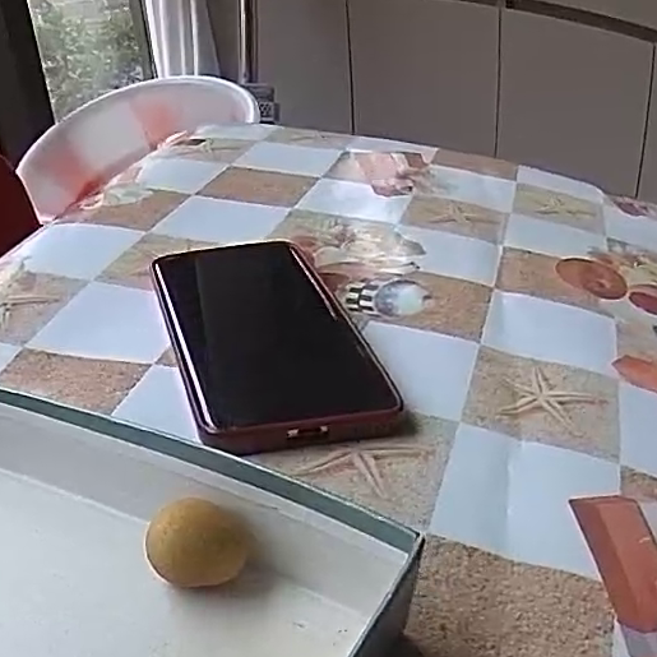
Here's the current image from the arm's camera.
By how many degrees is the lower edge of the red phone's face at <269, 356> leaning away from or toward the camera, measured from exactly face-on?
toward by 58°
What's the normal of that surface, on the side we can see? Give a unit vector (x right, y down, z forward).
[0.02, -0.87, -0.50]
